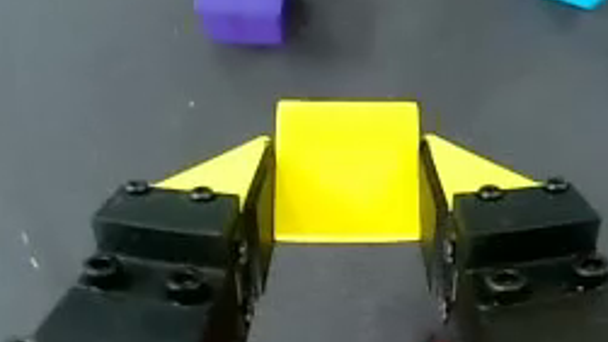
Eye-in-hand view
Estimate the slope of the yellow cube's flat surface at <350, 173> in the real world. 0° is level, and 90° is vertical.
3 deg

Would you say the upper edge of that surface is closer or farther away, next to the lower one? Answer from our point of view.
Farther away

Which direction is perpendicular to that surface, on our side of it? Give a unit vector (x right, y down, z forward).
(-0.04, -0.15, -0.99)

